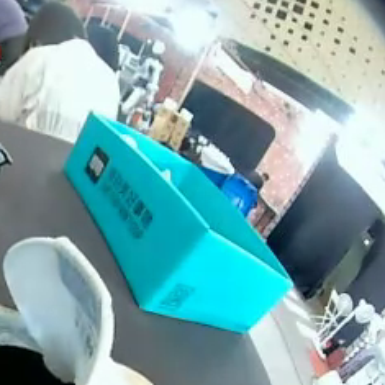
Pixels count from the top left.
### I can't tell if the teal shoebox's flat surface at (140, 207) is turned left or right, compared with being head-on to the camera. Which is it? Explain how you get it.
Normal (right, down, forward): (-0.60, -0.32, -0.73)
Result: Left.

